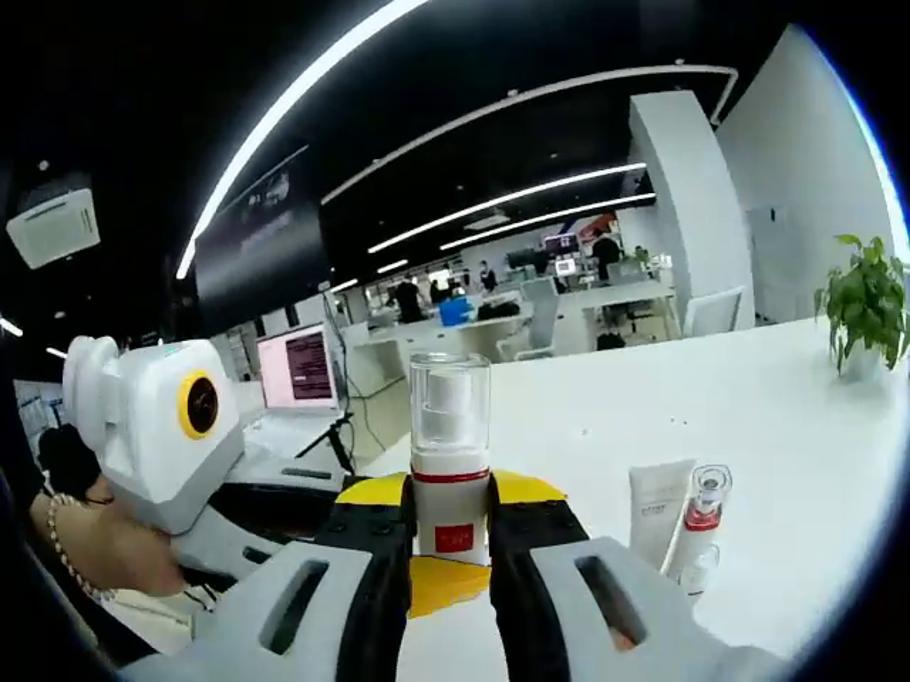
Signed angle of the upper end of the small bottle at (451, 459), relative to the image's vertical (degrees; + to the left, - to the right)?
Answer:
0
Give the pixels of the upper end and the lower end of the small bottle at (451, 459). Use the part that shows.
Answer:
(450, 353) and (451, 564)
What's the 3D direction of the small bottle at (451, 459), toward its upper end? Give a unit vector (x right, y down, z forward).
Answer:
(-0.01, -1.00, 0.00)
